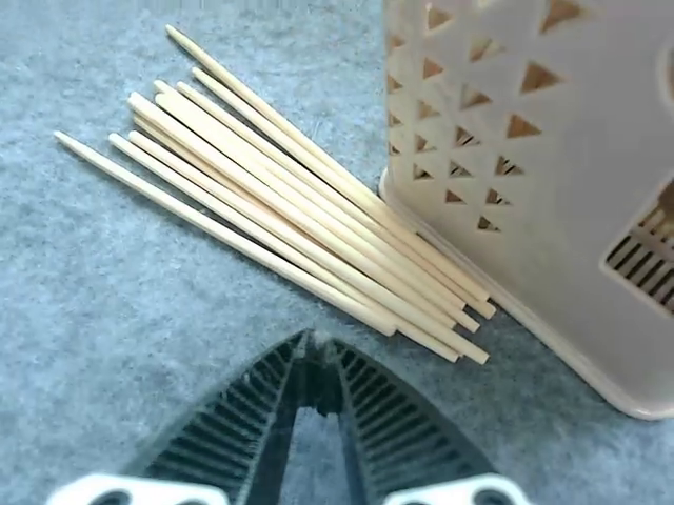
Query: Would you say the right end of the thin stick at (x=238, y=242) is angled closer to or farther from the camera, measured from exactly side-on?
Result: Closer
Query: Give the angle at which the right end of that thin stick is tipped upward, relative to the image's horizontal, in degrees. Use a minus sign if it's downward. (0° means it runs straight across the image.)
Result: -30
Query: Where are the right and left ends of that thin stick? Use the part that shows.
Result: (x=393, y=331) and (x=53, y=135)
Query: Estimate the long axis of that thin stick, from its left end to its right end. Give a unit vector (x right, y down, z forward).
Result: [0.83, 0.45, -0.34]
